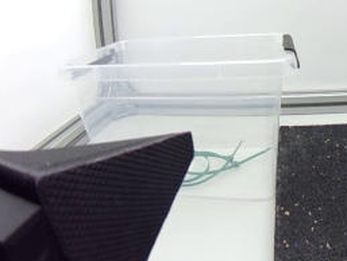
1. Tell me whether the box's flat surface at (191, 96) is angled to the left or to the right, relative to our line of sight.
To the left.
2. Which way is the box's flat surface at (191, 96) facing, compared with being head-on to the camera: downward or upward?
Downward.
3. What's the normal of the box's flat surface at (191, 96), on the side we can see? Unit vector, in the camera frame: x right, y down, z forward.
[-0.26, 0.72, -0.65]
